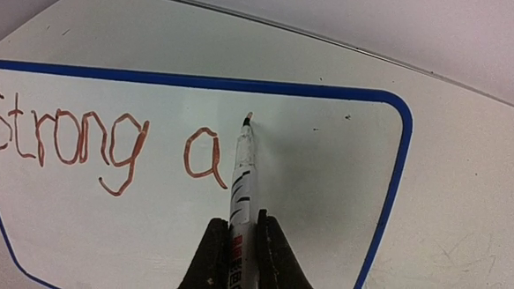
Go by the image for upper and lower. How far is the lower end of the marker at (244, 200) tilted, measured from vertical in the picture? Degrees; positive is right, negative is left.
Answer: -2
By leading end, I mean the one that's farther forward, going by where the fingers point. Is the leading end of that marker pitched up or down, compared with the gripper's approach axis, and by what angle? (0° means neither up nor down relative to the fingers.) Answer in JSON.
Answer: {"direction": "down", "degrees": 6}
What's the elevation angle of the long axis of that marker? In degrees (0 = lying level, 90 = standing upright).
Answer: 22 degrees
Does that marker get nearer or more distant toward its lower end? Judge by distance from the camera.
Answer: Nearer
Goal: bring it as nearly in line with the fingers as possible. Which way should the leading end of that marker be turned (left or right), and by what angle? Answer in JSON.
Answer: {"turn": "left", "degrees": 2}
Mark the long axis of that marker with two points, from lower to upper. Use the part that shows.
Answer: (241, 288) and (246, 113)
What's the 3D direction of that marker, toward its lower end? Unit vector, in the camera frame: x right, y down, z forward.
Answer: (0.02, 0.54, -0.84)
